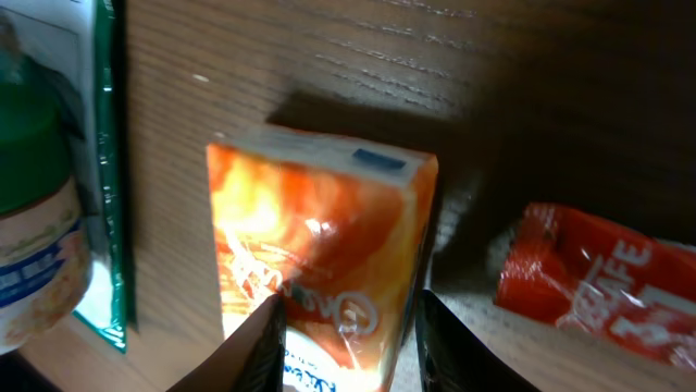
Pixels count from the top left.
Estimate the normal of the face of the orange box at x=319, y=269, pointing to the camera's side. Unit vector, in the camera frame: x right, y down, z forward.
[-0.36, 0.35, -0.86]
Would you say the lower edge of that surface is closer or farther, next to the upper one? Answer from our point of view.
farther
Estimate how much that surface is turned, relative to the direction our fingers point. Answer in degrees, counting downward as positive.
-2
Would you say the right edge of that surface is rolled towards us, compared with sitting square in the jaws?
yes
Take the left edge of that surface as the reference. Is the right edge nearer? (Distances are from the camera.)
yes
